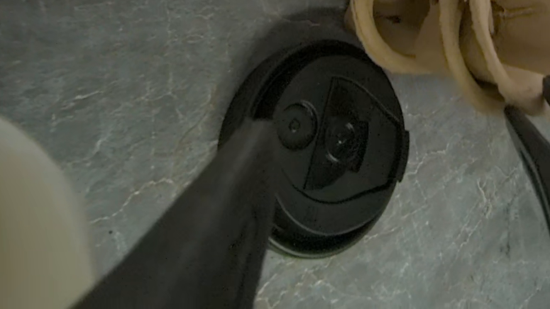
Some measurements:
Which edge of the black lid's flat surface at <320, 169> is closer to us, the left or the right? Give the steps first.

Normal (right, down, forward): x=0.31, y=0.00, z=-0.95
Result: Left.

